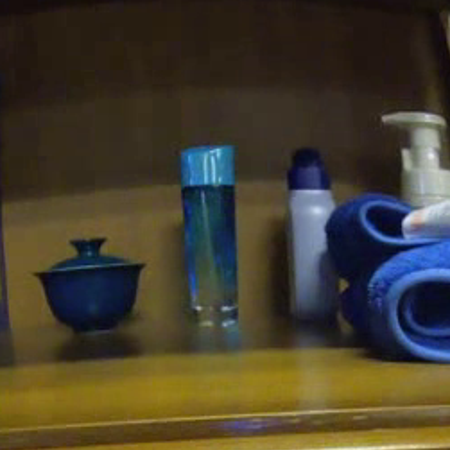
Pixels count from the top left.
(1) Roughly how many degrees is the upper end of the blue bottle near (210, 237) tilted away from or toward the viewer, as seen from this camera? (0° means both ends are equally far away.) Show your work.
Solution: Ends: upper (205, 146); lower (215, 329)
Axis, lower to upper (right, down, forward): [-0.03, -1.00, -0.07]
Result: 5 deg toward the viewer
